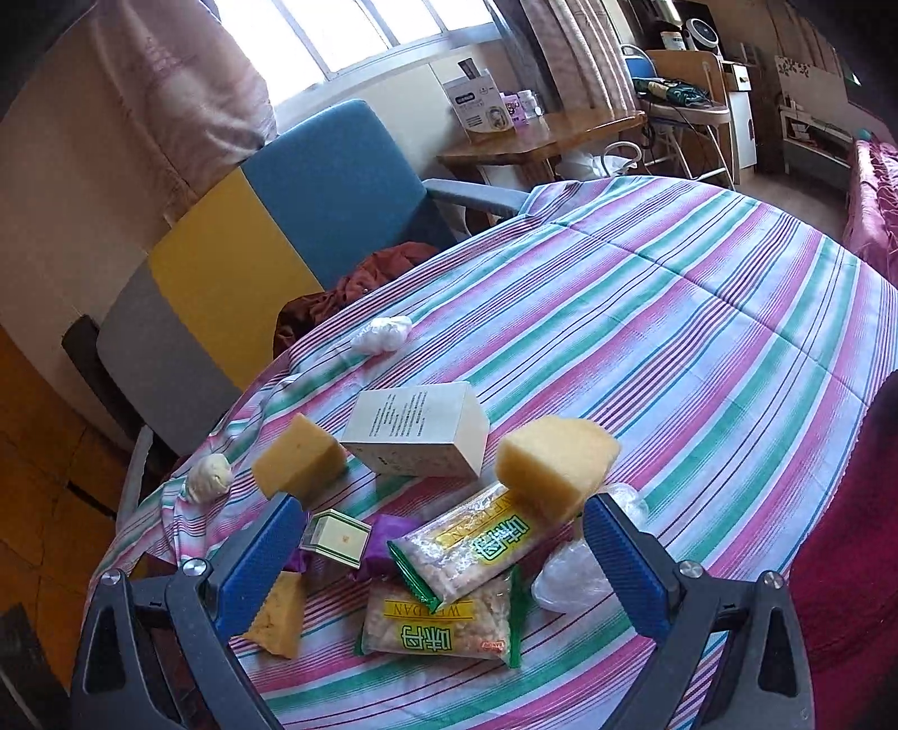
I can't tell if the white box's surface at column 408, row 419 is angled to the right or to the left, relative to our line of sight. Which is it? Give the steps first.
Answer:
Normal (right, down, forward): [-0.38, -0.64, -0.67]
Result: To the left
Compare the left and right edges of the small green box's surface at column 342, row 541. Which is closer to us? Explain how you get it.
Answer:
Normal (right, down, forward): [0.52, -0.44, -0.73]
Result: The left edge
